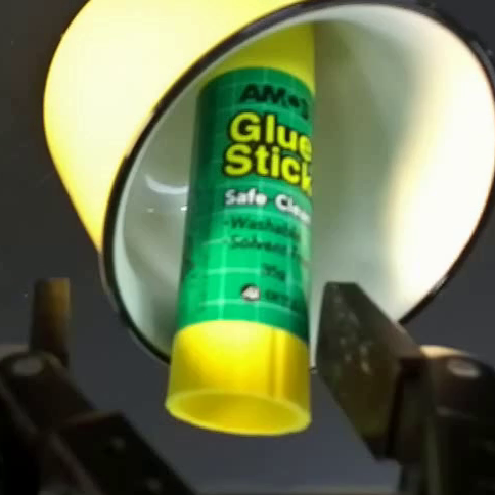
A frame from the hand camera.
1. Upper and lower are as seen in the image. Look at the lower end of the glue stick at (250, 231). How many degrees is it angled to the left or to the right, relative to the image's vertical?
3 deg left.
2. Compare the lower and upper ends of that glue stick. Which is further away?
Upper.
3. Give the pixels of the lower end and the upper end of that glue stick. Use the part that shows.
(240, 434) and (260, 26)
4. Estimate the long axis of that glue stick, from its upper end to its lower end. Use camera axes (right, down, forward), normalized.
x=-0.04, y=0.91, z=-0.41
